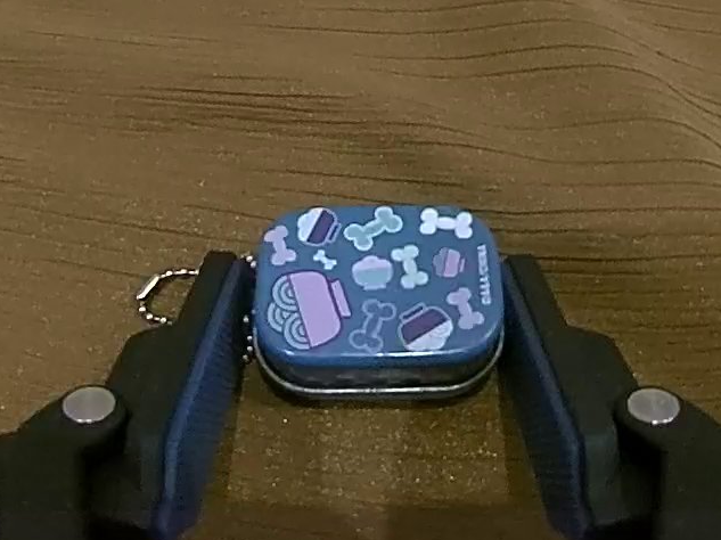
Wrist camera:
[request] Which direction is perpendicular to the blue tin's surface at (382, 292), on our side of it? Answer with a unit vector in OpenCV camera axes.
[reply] x=-0.04, y=-0.35, z=-0.94
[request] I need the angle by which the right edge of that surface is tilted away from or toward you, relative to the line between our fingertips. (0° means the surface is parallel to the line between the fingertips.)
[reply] toward me by 2°
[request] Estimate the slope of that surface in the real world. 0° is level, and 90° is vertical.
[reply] 5°
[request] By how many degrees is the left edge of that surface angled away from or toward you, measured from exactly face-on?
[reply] away from me by 1°
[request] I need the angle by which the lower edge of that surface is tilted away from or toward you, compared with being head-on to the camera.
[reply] toward me by 19°
